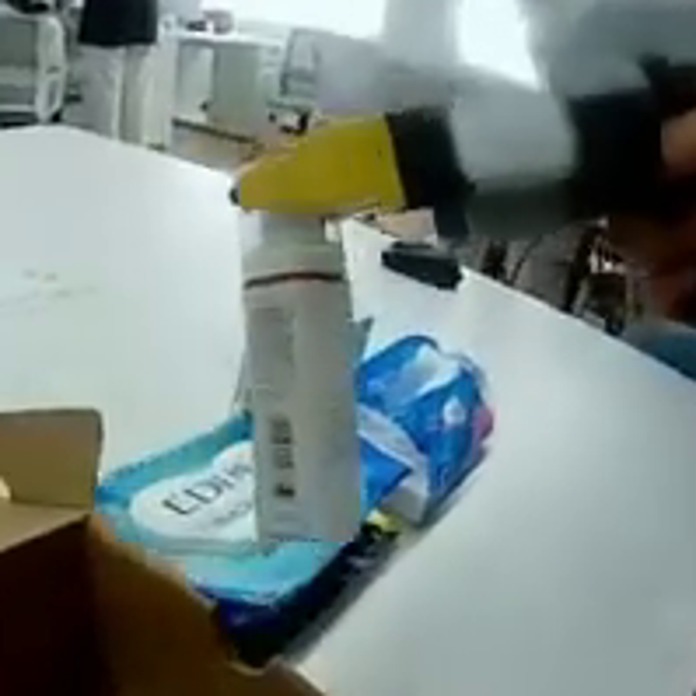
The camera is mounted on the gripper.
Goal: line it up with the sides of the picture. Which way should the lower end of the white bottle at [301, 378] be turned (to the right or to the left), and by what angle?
turn it left by 4°
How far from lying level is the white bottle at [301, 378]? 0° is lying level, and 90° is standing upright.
61°
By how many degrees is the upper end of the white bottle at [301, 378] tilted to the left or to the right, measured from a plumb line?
left by 19°
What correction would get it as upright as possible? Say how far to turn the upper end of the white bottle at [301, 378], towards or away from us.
turn it towards us by 24°
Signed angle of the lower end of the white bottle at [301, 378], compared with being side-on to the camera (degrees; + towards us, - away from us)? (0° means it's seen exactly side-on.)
-4
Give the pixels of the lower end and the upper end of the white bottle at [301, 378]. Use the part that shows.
[308, 545] and [286, 213]
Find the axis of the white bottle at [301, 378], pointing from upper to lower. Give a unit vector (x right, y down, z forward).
(0.07, 1.00, 0.03)
